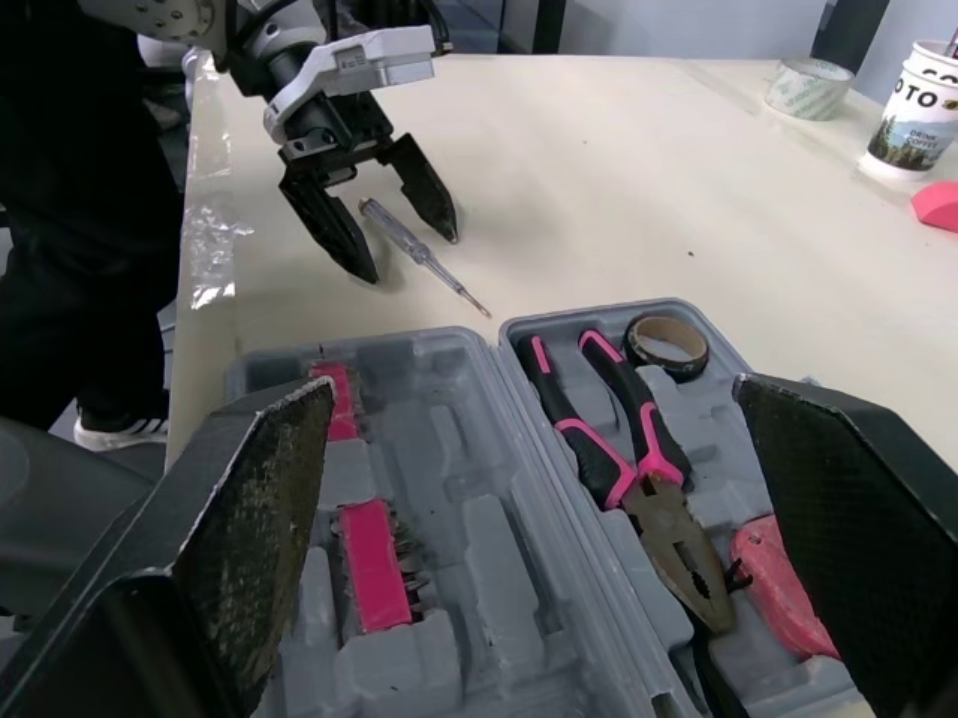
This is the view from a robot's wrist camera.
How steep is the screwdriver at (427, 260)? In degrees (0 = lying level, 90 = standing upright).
8 degrees
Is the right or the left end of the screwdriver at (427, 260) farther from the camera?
Left
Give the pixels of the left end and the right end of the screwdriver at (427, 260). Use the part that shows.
(362, 199) and (490, 317)
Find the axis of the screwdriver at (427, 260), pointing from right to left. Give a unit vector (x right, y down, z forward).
[-0.62, -0.62, 0.48]
